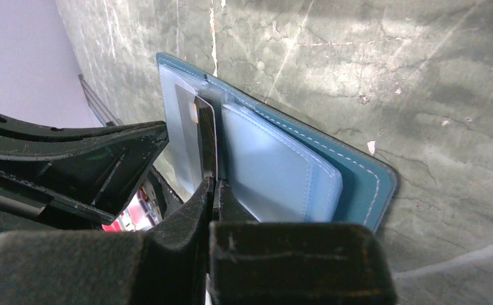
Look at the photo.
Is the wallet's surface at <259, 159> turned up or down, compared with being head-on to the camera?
Down.
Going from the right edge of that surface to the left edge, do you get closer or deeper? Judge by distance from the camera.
Deeper.
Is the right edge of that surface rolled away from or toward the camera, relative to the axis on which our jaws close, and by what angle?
Toward the camera by 53 deg.
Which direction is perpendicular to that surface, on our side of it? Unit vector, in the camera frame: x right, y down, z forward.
x=-0.77, y=0.35, z=-0.53
